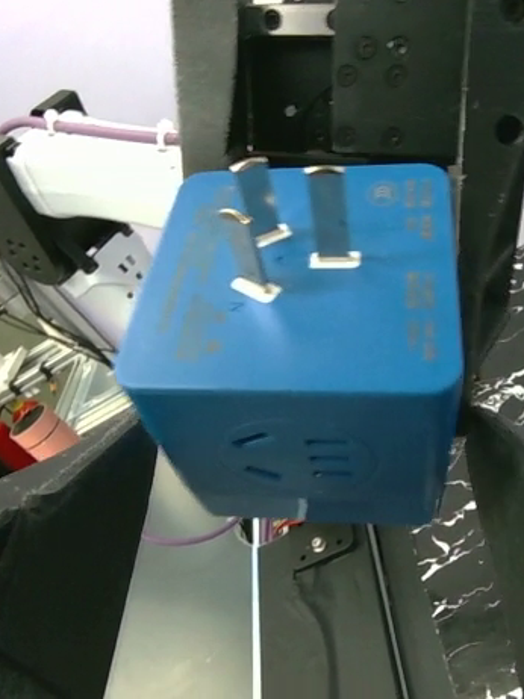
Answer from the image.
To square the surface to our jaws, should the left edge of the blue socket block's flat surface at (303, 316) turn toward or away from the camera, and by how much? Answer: Turn it 5° toward the camera
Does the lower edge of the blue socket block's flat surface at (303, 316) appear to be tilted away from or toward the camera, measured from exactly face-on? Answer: Toward
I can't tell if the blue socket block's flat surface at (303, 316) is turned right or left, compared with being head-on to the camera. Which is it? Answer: Left
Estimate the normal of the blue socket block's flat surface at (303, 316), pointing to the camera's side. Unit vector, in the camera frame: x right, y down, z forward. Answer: (-0.17, -0.60, -0.78)
